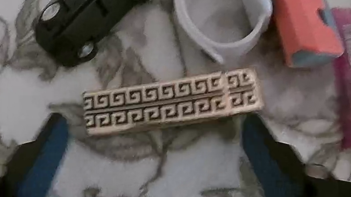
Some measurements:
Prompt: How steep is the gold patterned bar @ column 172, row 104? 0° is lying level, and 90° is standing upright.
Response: 3°

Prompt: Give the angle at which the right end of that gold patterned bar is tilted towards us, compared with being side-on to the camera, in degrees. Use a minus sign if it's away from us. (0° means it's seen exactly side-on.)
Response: 2

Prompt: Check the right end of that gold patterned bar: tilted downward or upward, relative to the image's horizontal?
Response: Upward

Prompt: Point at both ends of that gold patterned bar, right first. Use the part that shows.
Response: column 259, row 85 and column 84, row 117

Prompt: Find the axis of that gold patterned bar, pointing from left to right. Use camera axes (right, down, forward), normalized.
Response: x=0.98, y=-0.18, z=-0.02

